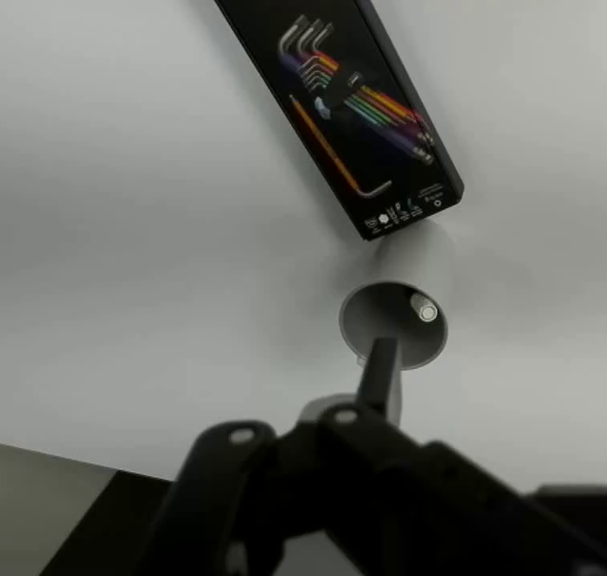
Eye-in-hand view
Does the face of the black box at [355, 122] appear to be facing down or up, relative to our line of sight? Down
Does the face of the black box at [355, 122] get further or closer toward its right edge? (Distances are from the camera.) Closer
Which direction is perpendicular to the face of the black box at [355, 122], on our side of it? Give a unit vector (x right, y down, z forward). x=-0.30, y=0.50, z=-0.81
